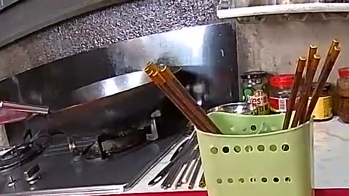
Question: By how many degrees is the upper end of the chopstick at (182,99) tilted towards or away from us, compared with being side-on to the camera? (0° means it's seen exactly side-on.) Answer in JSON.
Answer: {"direction": "towards", "degrees": 29}

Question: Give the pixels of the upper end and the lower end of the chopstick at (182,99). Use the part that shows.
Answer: (149,62) and (216,137)

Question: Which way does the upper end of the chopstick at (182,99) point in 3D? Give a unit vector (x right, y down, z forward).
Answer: [-0.61, -0.65, -0.46]

